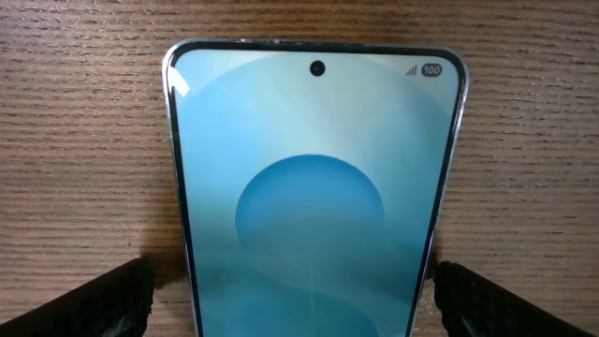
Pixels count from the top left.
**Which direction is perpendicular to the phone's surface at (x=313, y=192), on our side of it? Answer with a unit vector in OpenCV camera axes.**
[0.02, 0.35, -0.94]

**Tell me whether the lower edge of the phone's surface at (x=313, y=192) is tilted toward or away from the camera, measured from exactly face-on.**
Away.

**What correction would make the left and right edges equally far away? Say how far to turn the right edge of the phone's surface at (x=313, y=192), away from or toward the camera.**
Turn it toward the camera by 4°.

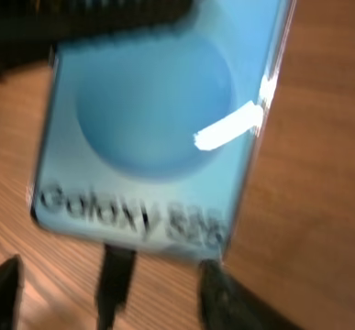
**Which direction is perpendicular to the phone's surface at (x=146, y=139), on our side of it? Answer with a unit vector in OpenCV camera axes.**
[0.12, 0.01, -0.99]

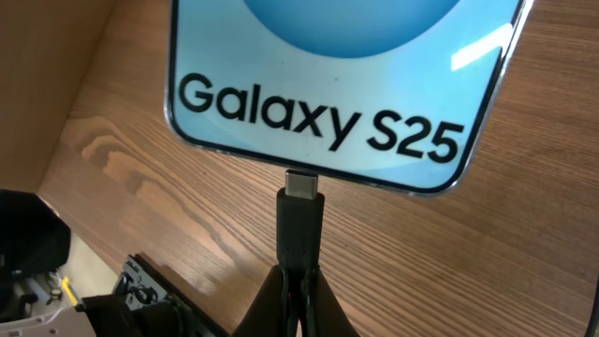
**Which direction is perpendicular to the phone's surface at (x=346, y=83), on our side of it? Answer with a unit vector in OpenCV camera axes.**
[-0.11, 0.23, -0.97]

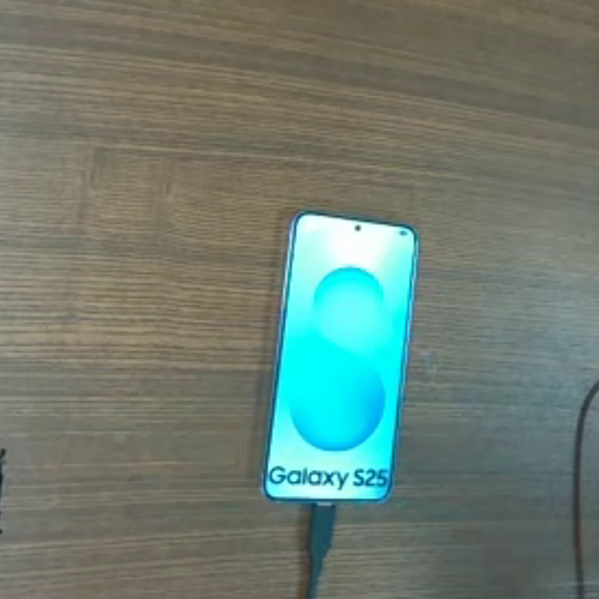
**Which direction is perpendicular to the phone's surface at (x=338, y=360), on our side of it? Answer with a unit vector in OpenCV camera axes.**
[0.24, 0.06, -0.97]

